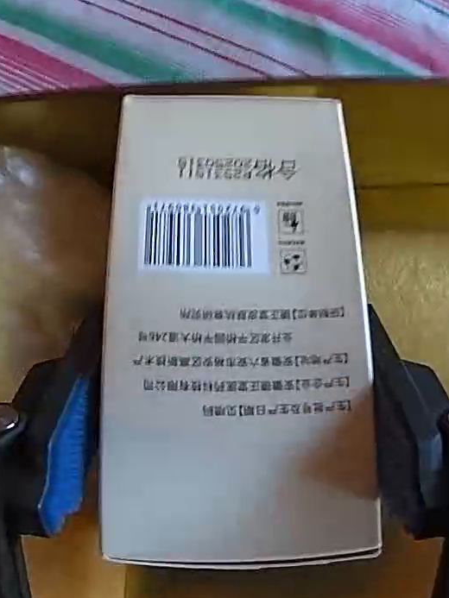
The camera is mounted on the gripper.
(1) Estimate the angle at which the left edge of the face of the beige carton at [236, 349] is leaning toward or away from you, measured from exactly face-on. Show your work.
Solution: Normal (right, down, forward): x=0.03, y=-0.26, z=-0.96
Result: toward by 3 degrees
